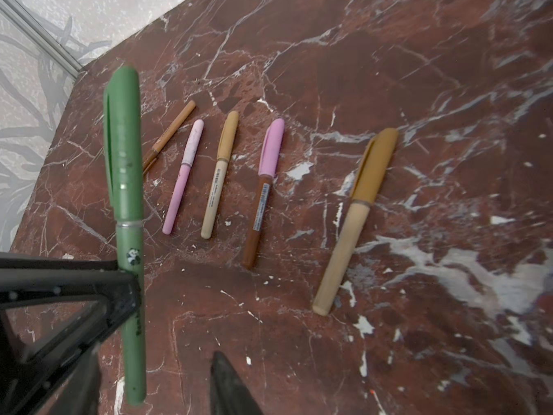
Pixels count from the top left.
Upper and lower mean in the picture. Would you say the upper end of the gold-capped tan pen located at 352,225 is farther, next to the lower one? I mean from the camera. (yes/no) yes
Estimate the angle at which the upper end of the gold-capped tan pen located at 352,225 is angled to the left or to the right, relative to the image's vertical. 20 degrees to the right
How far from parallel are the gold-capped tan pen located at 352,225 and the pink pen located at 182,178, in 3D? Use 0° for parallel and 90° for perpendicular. 10 degrees
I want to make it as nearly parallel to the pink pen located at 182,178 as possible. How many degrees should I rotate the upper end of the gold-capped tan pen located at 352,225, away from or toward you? 0 degrees
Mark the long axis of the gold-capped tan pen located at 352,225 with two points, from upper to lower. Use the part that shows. 388,127 and 319,314
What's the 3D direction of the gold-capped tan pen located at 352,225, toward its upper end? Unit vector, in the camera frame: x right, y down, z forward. (0.35, -0.89, 0.28)
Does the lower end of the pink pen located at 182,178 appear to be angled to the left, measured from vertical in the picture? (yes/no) yes
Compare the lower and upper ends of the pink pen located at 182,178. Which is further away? the upper end
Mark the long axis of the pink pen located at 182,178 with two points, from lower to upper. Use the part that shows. 165,234 and 199,119
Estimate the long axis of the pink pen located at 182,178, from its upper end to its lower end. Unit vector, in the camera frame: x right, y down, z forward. (-0.20, 0.93, -0.32)
